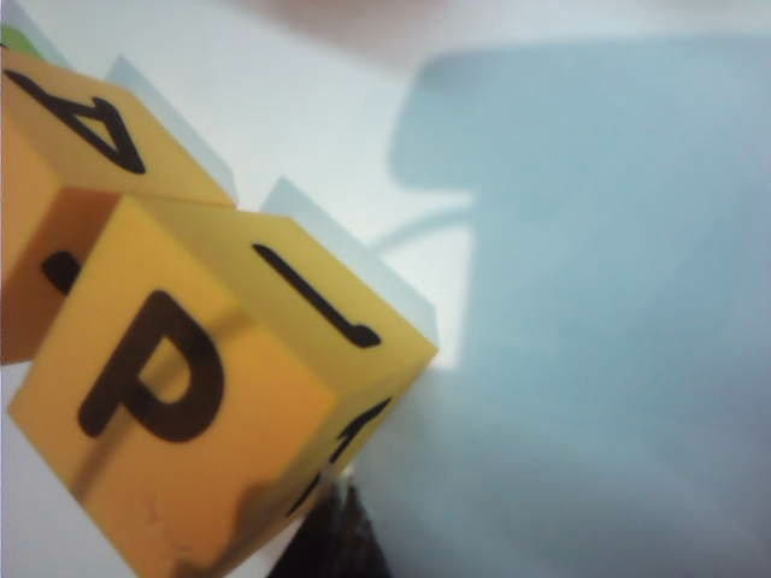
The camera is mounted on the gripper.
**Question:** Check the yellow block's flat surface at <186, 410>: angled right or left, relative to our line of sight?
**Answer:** Left

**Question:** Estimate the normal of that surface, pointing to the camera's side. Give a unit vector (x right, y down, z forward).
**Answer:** [-0.33, 0.05, -0.94]

